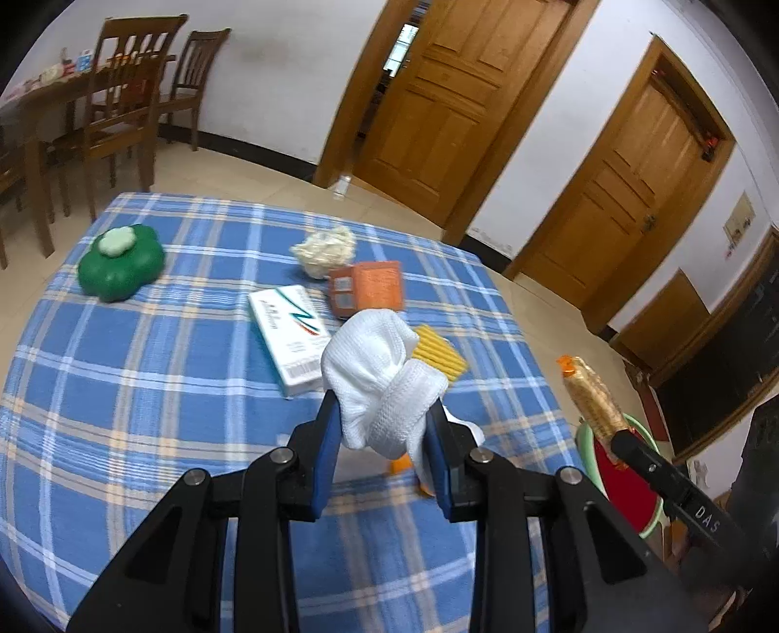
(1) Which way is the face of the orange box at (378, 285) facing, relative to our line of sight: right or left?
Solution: Right.
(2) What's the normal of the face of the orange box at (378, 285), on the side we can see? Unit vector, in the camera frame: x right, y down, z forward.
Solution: [0.59, 0.00, -0.81]
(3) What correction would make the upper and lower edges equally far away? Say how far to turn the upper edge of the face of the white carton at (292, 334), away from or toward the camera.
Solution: Turn it toward the camera by 38°.
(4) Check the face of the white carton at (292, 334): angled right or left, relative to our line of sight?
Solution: Right.
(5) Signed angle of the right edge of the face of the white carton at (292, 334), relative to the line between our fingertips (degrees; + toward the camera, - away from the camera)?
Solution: -21
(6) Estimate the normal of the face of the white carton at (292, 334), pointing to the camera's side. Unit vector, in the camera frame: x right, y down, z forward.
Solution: [0.38, -0.65, -0.66]
